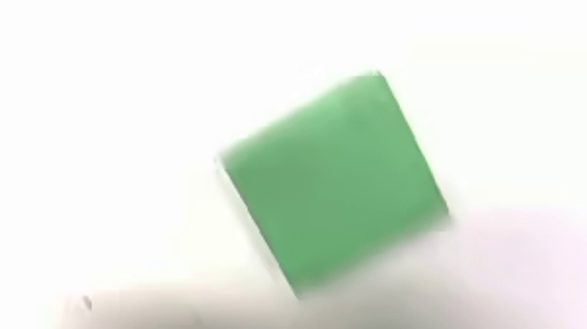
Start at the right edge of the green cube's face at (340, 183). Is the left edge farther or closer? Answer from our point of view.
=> closer
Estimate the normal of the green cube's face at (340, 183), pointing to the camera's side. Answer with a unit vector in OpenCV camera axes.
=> x=0.11, y=0.06, z=-0.99
